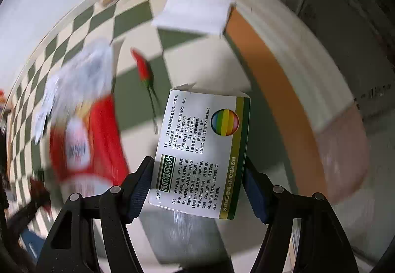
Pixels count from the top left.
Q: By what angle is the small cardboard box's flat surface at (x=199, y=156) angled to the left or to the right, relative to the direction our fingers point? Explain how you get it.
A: Normal (right, down, forward): (-0.12, -0.21, -0.97)
Fingers: (-0.01, -0.36, 0.93)
Result: left by 9°
